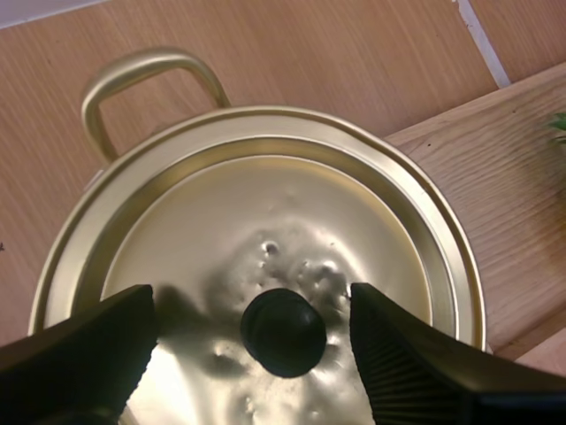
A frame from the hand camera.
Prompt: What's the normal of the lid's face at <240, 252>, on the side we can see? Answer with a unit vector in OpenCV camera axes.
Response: (0.13, -0.20, -0.97)

